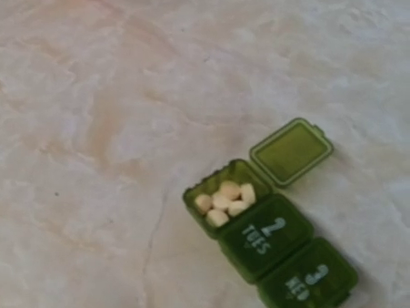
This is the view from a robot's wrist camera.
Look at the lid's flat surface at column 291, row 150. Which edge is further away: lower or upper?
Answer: upper
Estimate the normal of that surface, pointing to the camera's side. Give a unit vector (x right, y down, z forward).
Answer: x=-0.02, y=-0.55, z=-0.83
